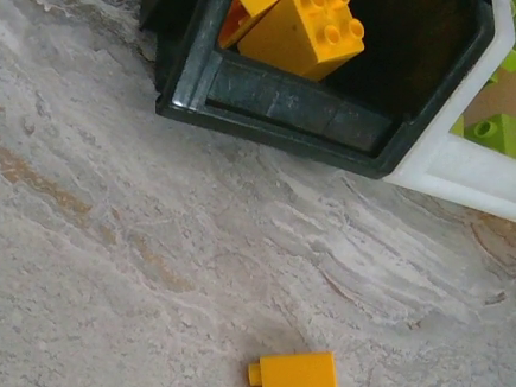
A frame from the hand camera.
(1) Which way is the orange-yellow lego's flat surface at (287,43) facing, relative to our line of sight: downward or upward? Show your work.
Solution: Normal (right, down, forward): [-0.68, 0.30, -0.67]
Result: down
